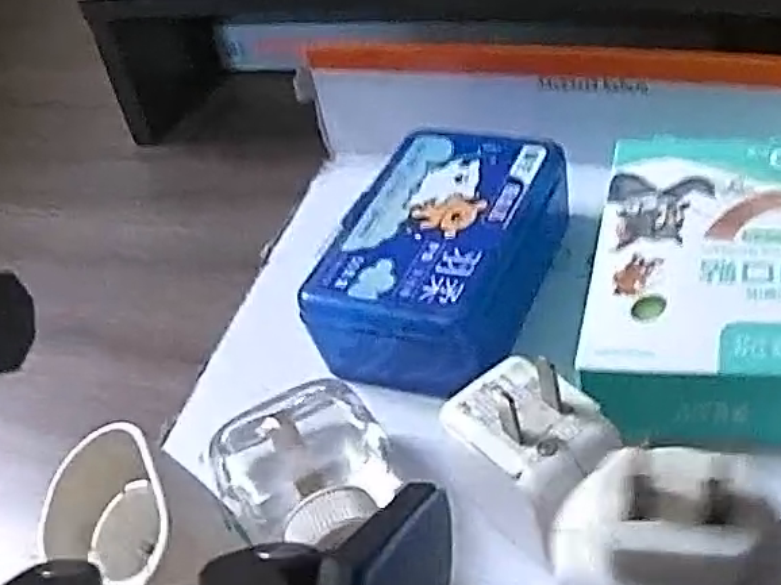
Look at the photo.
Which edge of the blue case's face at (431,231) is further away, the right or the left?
Left

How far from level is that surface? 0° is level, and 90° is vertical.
1 deg

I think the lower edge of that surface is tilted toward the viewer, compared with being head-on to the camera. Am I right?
Yes

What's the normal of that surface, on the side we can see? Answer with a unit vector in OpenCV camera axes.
x=-0.23, y=-0.72, z=-0.66

